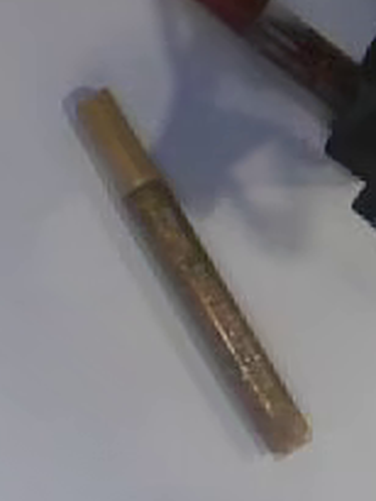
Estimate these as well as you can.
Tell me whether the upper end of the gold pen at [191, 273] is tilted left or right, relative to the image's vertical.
left
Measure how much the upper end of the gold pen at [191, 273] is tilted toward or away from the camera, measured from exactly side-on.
toward by 4 degrees
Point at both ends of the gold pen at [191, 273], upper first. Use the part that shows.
[88, 95] and [294, 449]
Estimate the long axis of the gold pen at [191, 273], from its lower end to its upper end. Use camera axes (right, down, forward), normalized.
x=-0.51, y=-0.86, z=-0.05
